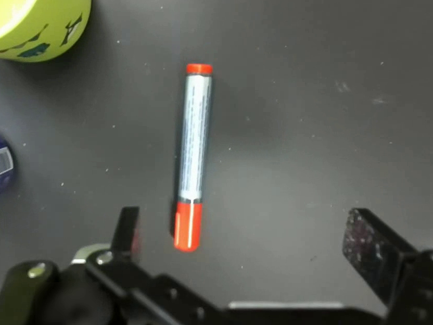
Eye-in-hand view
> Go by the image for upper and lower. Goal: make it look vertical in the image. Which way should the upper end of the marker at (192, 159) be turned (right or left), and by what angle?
Turn it left by 5 degrees
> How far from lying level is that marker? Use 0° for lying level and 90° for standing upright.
1 degree
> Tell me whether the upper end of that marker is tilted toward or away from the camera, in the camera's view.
Toward the camera
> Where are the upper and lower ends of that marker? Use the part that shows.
(200, 64) and (185, 251)
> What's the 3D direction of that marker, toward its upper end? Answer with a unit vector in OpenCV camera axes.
[0.09, -0.98, -0.16]
